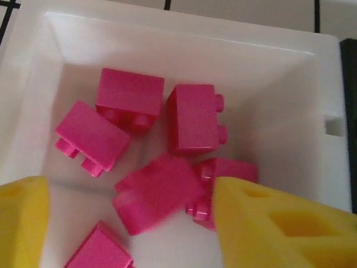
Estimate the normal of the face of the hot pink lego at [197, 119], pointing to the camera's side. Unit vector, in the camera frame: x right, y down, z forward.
[0.21, -0.11, -0.97]
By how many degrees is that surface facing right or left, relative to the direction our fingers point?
4 deg right
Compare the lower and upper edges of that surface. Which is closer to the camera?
the lower edge
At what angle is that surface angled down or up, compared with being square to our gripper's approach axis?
42 deg up
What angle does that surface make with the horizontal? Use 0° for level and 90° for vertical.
3 deg
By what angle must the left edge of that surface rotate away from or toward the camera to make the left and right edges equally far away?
turn it 15 deg away from the camera
